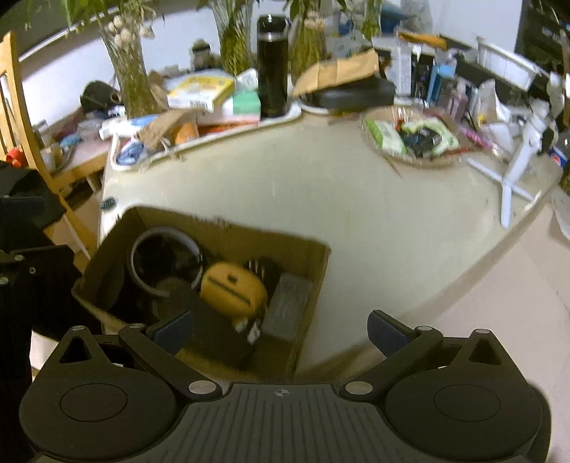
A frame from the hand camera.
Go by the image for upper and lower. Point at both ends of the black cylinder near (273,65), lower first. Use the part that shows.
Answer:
(274,117) and (272,14)
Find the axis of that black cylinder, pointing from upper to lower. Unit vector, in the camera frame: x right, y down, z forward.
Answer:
(-0.01, 0.66, 0.75)
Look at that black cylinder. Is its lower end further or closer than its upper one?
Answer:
Further
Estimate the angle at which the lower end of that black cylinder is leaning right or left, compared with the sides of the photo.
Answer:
Right by 1°
